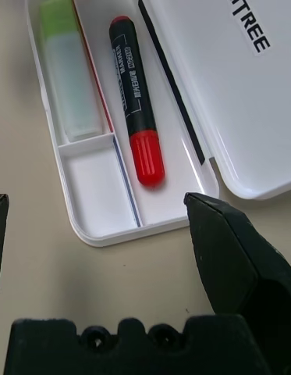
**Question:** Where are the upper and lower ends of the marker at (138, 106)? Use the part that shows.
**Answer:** (120, 16) and (153, 187)

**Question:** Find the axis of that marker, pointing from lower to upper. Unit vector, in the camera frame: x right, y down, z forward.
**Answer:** [-0.17, -0.95, 0.25]

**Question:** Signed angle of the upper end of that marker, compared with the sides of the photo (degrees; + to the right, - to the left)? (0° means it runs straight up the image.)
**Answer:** -11

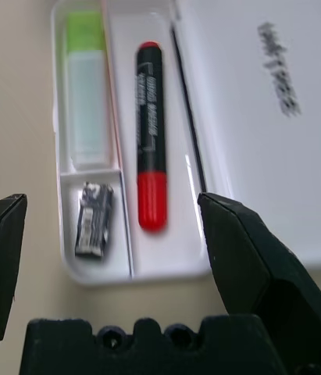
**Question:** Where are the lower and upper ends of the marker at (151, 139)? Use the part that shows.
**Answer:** (151, 230) and (150, 41)

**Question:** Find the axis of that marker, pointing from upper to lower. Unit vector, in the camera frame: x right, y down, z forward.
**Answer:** [0.01, 0.97, -0.26]

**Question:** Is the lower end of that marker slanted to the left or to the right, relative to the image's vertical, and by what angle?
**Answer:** 0 deg

